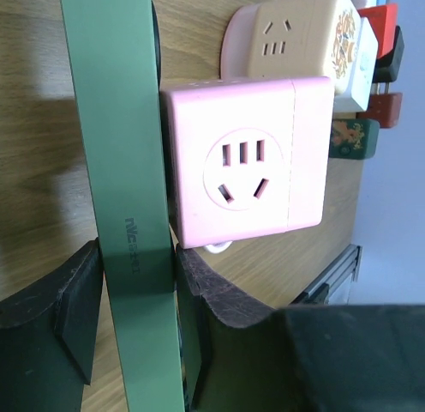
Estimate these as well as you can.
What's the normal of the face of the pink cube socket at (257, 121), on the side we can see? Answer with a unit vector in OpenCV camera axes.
(0.31, 0.32, -0.90)
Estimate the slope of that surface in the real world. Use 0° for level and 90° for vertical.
38 deg
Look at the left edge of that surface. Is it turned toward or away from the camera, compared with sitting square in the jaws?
Toward
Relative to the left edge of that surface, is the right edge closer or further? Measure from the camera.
Further
